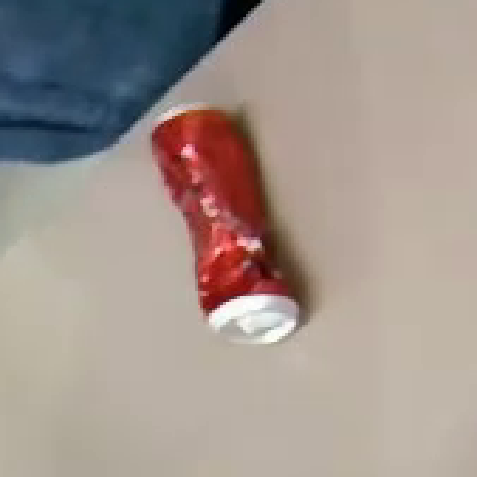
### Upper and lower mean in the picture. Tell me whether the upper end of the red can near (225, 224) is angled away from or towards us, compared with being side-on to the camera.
Away from us.

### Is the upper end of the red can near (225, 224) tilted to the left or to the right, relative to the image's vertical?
To the left.

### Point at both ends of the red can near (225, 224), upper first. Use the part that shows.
(190, 104) and (254, 345)

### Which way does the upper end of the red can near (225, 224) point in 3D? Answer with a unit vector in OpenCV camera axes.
(-0.21, -0.91, 0.35)

